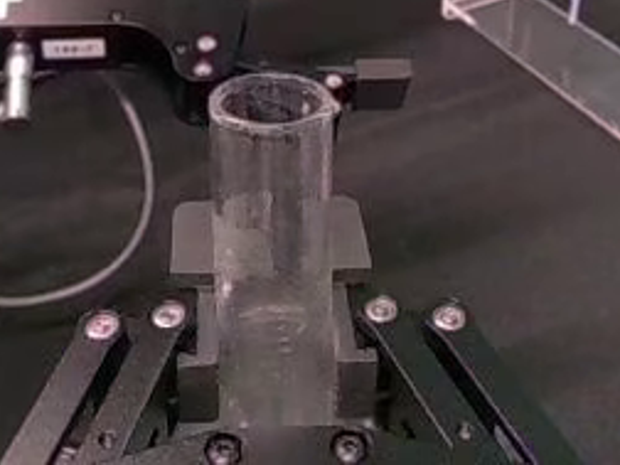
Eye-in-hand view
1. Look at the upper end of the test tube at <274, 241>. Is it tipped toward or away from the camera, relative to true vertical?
away from the camera
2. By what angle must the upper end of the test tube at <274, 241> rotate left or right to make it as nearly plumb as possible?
turn it 2° left
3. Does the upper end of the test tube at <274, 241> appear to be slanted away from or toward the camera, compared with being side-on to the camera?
toward the camera
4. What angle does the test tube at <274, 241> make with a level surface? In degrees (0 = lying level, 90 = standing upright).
67°
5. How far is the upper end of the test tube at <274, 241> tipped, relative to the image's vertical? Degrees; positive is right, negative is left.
-1
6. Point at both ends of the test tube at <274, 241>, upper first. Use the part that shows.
<272, 75> and <277, 426>
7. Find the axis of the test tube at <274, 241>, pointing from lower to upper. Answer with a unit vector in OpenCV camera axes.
x=0.00, y=-0.93, z=-0.37
